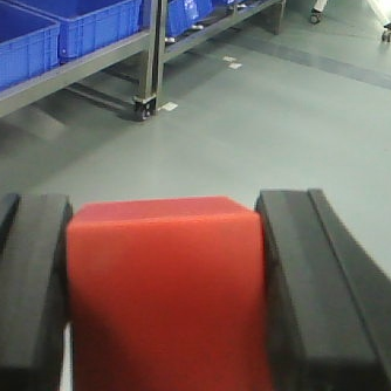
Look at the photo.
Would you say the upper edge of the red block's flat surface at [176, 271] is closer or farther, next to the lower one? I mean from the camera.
Closer.
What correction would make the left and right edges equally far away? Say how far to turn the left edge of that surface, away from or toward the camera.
Turn it away from the camera by 3°.
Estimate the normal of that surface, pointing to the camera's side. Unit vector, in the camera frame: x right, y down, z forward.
x=0.08, y=0.30, z=-0.95
